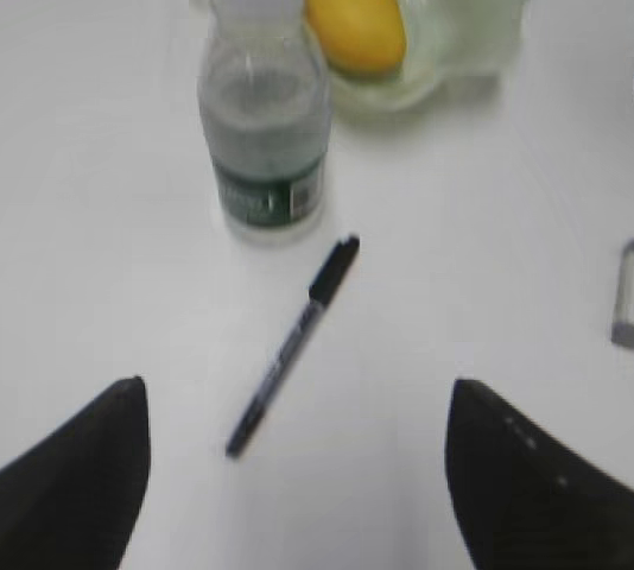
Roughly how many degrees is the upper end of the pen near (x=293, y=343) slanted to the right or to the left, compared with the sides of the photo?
right by 29 degrees
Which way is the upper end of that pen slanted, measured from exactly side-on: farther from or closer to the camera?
farther
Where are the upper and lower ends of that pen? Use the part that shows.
(x=354, y=235) and (x=230, y=457)
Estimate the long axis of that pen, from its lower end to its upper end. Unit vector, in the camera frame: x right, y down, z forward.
(0.46, -0.82, 0.34)
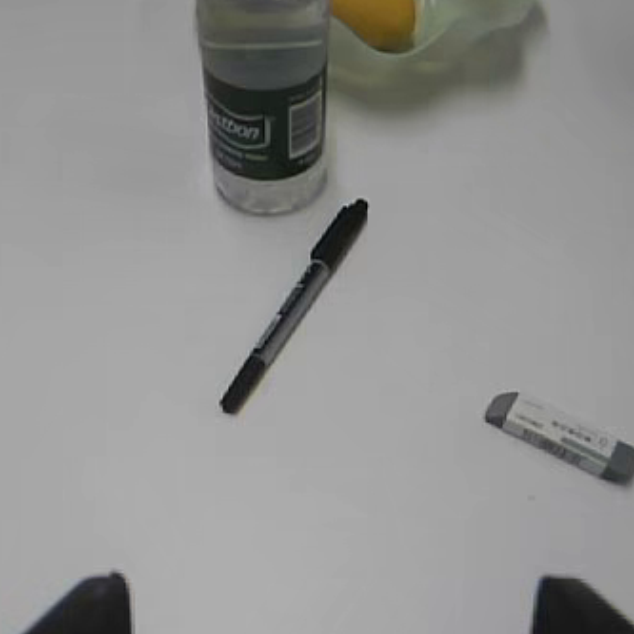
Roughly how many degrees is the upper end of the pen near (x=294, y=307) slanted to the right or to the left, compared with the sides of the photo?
right by 33 degrees
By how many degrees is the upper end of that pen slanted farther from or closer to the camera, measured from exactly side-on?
farther by 35 degrees
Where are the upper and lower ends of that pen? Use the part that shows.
(x=364, y=200) and (x=226, y=412)
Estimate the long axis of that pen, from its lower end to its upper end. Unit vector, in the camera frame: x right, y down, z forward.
(0.44, -0.70, 0.57)
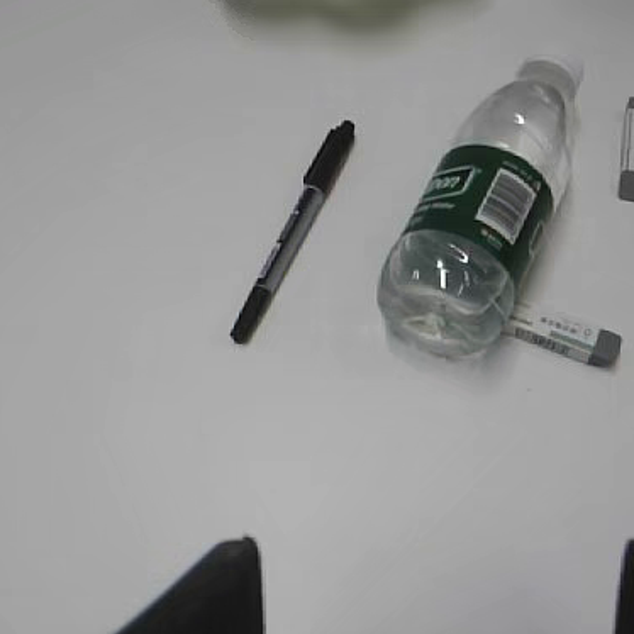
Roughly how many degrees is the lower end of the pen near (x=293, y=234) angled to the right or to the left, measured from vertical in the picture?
left by 27 degrees
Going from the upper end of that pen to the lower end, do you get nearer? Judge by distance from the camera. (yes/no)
yes
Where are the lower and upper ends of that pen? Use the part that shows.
(x=237, y=343) and (x=350, y=121)
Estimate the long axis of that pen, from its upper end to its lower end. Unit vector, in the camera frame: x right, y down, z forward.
(-0.38, 0.80, -0.46)
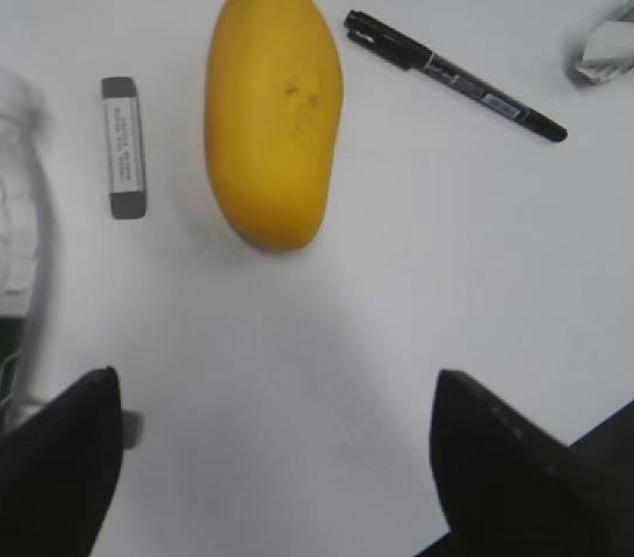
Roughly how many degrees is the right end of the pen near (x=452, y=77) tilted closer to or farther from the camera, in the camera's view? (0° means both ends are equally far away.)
farther by 19 degrees
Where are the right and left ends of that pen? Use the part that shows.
(x=566, y=137) and (x=345, y=19)
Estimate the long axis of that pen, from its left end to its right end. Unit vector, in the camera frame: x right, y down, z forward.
(0.88, 0.39, 0.27)
